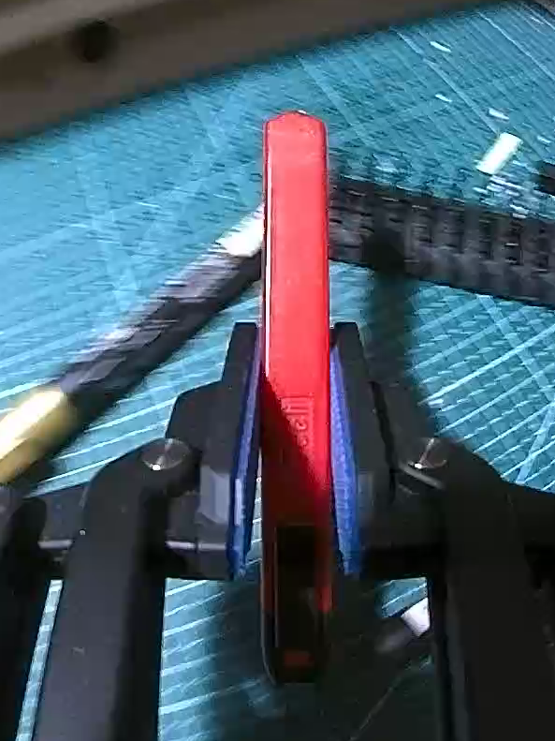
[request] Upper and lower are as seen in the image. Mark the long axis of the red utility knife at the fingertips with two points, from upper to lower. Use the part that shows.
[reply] (295, 112) and (294, 681)
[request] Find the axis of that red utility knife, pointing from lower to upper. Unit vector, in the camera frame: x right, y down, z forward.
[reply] x=0.01, y=-1.00, z=0.07
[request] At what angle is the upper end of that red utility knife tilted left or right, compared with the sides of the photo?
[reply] 0 degrees
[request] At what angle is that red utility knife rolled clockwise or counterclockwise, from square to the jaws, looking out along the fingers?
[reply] 0 degrees
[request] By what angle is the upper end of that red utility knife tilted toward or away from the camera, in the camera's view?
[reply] 2 degrees away
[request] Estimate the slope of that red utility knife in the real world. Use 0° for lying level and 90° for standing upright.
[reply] 17 degrees
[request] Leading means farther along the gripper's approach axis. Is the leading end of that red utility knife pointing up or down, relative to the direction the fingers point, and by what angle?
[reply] 53 degrees up
